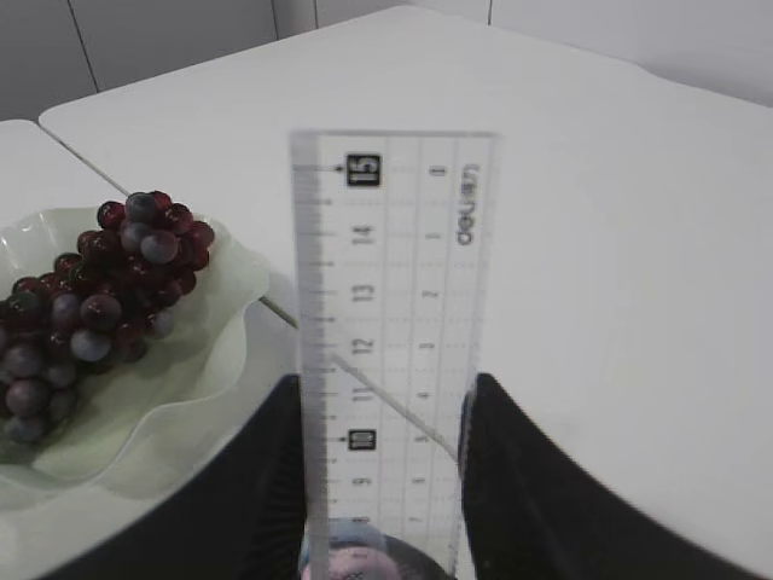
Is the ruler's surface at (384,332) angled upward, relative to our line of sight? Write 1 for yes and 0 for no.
0
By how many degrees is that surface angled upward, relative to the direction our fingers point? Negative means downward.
0
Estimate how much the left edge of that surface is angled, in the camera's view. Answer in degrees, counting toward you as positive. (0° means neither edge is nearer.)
4
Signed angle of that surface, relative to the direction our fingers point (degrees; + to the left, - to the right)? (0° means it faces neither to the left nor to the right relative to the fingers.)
-2
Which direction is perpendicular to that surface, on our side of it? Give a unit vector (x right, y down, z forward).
[0.06, 0.45, -0.89]
